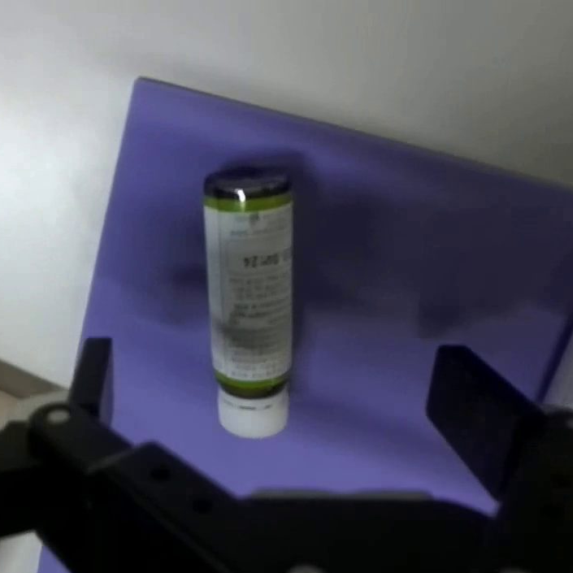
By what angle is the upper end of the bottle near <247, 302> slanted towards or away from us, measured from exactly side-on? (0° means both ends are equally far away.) towards us by 23 degrees
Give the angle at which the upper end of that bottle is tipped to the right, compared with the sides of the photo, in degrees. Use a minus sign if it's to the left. -1
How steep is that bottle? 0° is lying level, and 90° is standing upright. 1 degree
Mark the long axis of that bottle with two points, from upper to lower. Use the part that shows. <246, 167> and <249, 437>
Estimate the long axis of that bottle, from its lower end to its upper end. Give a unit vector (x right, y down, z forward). (0.01, -0.94, -0.35)
